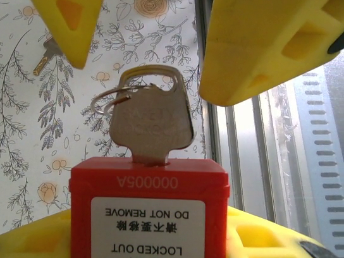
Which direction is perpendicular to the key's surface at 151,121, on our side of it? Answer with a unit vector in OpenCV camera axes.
[-0.11, 0.01, -0.99]
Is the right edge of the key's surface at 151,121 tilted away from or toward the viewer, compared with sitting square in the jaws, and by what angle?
Toward by 12 degrees.
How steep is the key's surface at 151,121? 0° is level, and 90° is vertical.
21 degrees.
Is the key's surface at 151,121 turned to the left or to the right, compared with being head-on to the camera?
Left.
